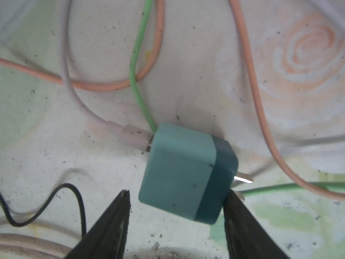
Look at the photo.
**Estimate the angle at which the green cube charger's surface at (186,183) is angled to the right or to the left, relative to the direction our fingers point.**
left by 5 degrees

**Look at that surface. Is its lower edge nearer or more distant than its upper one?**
more distant

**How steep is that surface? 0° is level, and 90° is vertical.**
5 degrees

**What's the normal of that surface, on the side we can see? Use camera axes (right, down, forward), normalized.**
x=-0.09, y=0.33, z=-0.94

